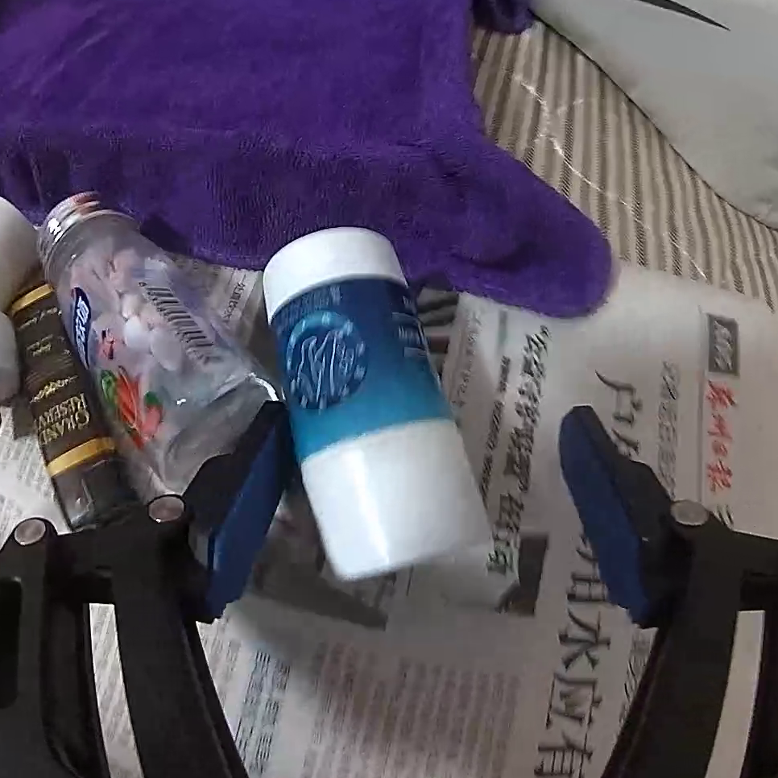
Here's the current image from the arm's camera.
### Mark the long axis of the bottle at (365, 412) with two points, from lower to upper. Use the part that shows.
(416, 592) and (324, 229)

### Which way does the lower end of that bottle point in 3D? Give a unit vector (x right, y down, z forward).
x=0.24, y=0.93, z=-0.27

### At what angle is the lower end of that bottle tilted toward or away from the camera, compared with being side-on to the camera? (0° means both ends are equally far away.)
toward by 16°

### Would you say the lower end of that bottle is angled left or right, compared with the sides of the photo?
right

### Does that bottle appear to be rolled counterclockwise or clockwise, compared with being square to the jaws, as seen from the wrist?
counterclockwise

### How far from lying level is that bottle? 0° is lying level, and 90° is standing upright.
2°

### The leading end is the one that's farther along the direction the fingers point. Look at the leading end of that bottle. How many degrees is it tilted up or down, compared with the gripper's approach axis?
up by 48°

